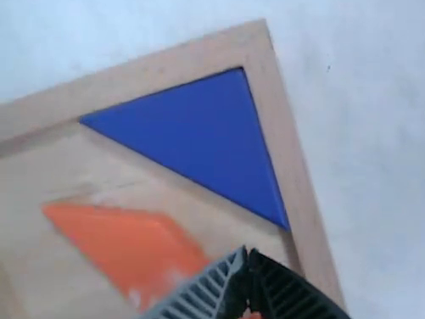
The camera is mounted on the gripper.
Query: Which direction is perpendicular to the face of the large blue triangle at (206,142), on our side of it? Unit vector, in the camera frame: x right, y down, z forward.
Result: x=-0.16, y=0.14, z=-0.98
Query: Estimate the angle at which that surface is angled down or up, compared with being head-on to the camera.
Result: 5° down
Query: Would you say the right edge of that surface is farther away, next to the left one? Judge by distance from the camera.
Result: nope
